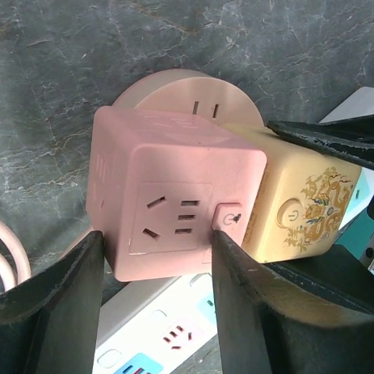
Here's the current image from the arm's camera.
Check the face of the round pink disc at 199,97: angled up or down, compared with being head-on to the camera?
Down

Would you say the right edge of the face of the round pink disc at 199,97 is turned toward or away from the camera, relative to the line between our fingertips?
Away

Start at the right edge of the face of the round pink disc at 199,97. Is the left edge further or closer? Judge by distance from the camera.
Closer

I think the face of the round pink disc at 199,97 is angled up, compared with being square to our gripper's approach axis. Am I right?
Yes

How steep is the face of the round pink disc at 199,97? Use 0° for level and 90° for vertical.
5°

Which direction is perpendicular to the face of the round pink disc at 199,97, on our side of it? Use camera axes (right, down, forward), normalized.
(0.35, 0.39, -0.85)

